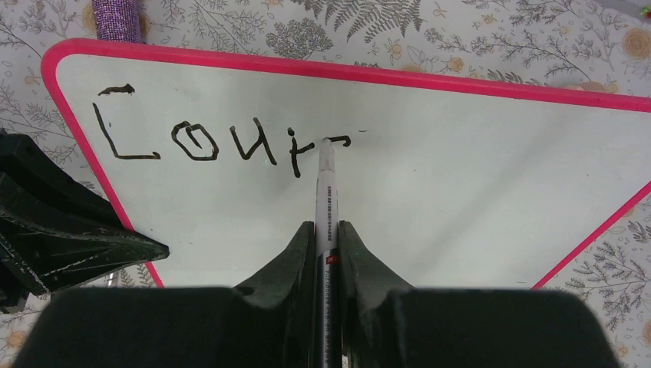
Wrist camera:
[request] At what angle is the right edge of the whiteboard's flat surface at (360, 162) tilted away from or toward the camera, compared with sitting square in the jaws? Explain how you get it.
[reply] Normal (right, down, forward): [-0.03, 0.70, -0.71]
Line between the fingertips: [1.00, -0.01, -0.02]
Result: 1° toward the camera.
